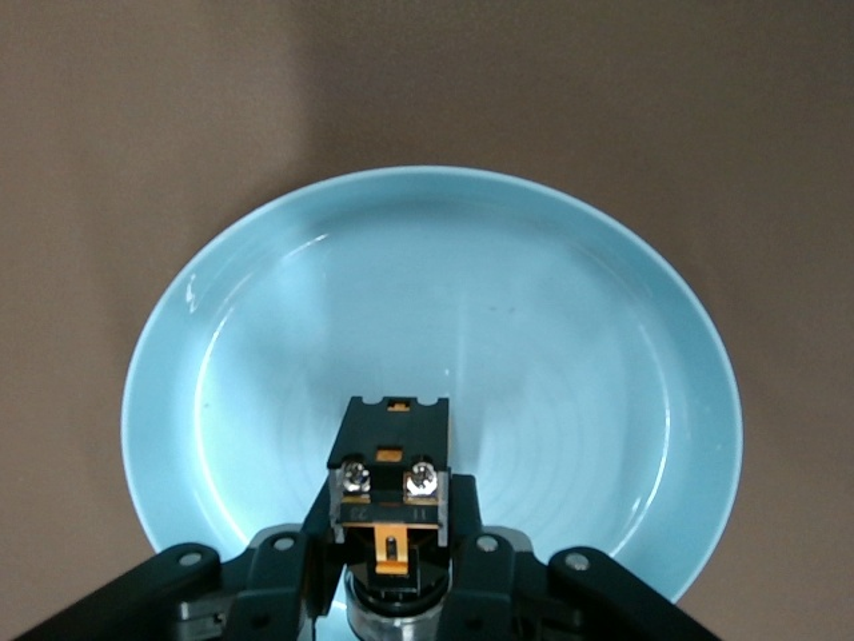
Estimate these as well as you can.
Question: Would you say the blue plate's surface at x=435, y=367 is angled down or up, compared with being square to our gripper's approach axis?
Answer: down

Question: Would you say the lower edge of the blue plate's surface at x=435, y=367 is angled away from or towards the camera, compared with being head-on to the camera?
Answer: away

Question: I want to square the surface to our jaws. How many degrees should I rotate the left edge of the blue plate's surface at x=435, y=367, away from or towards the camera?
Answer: turn it 1 deg towards the camera

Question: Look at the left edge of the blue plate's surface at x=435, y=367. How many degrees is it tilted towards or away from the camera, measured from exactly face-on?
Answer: 1 deg away

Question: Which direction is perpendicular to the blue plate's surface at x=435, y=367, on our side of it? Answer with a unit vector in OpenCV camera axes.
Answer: x=-0.03, y=0.33, z=-0.94

